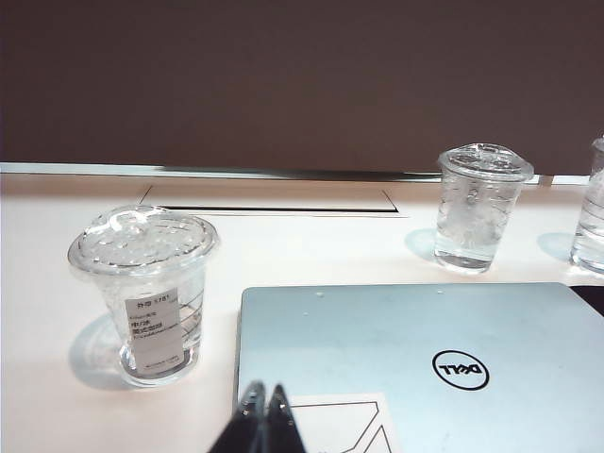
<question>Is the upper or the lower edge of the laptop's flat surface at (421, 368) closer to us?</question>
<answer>lower</answer>
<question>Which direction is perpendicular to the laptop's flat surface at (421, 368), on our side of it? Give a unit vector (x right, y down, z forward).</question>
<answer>[0.05, -0.90, -0.43]</answer>
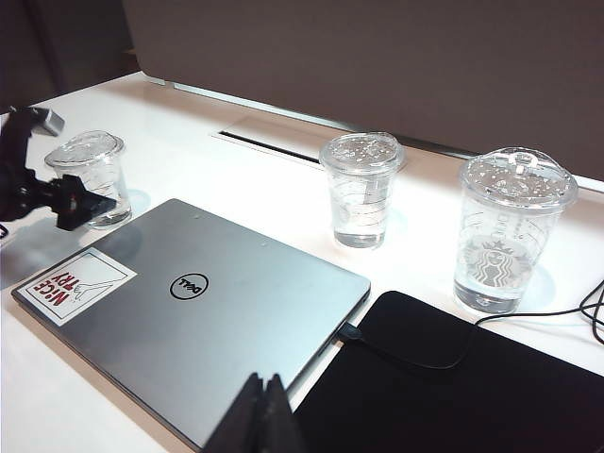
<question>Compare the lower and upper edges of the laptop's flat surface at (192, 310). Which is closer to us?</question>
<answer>lower</answer>
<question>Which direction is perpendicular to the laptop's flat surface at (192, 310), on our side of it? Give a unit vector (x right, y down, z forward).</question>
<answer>[-0.05, -0.81, -0.59]</answer>
